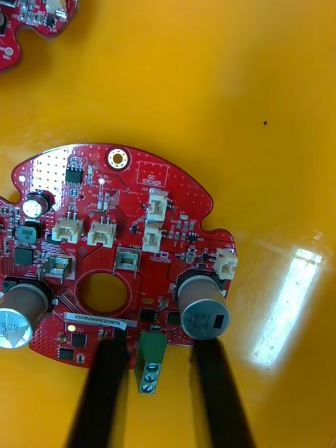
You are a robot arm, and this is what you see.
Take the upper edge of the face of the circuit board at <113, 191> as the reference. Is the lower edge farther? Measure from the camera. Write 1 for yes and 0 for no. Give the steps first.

Normal (right, down, forward): (0.05, 0.35, -0.94)
Result: 1

